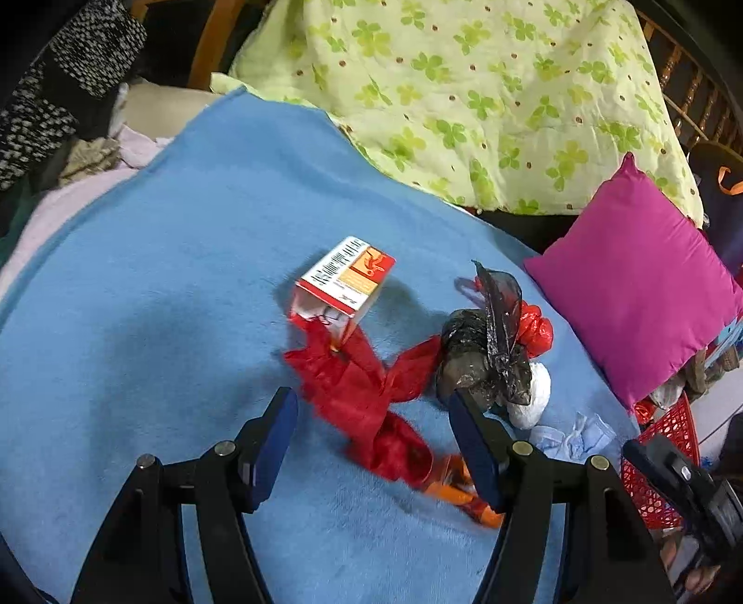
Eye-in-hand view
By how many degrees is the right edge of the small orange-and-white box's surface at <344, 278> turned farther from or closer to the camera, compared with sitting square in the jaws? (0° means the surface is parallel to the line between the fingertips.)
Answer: 18° farther.
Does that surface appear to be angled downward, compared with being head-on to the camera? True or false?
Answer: False.
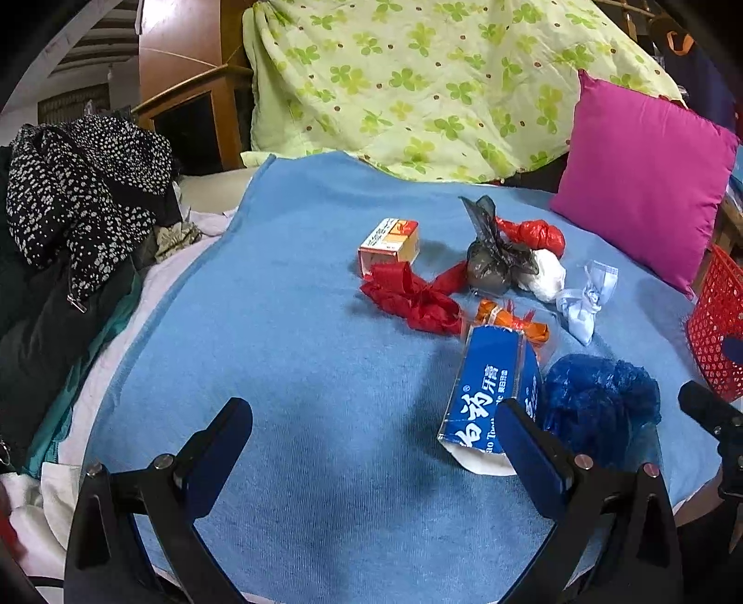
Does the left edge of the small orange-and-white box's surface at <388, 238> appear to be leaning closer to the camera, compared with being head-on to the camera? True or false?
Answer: False.
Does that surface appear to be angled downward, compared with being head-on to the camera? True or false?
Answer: False.
